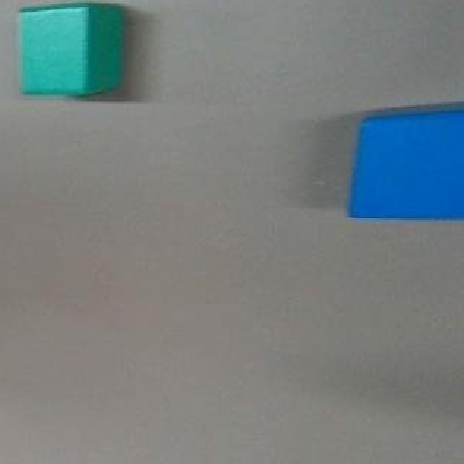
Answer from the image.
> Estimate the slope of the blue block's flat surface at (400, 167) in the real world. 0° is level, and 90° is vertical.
2°
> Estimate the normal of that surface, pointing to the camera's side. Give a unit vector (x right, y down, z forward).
x=-0.26, y=0.21, z=-0.94
